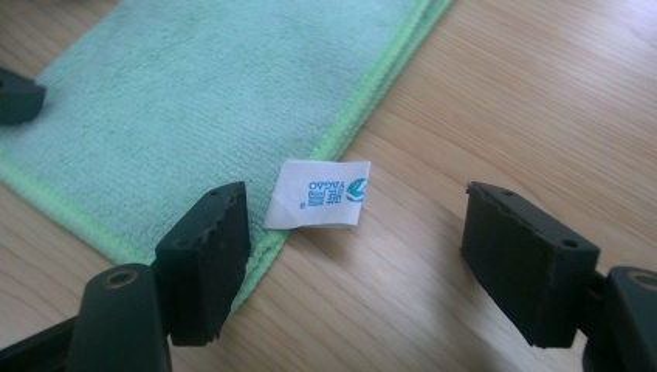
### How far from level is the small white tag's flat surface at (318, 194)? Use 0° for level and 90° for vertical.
13°.

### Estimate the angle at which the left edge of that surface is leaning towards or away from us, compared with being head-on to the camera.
15° away from us.

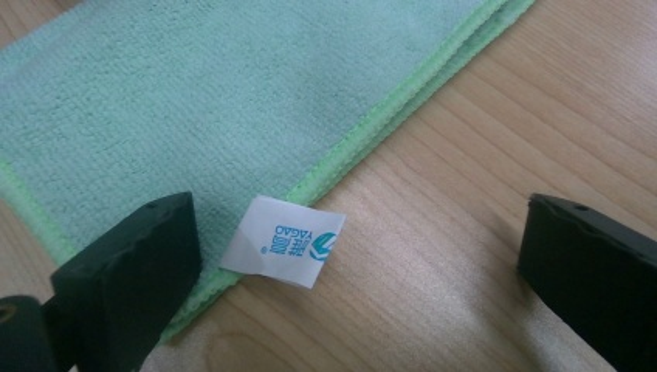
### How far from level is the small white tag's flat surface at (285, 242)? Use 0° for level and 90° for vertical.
6°.

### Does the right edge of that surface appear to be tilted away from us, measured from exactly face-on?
No.

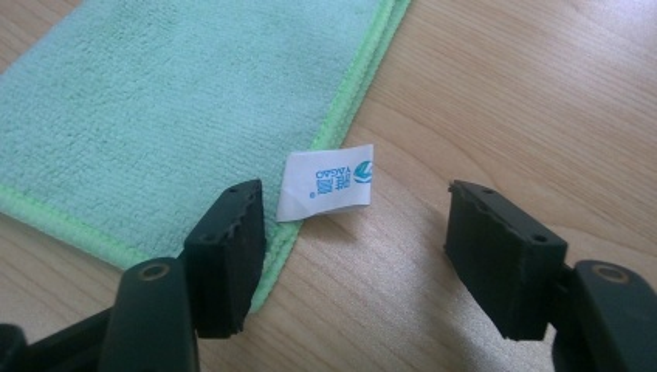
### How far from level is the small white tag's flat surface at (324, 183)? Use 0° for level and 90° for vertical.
19°.

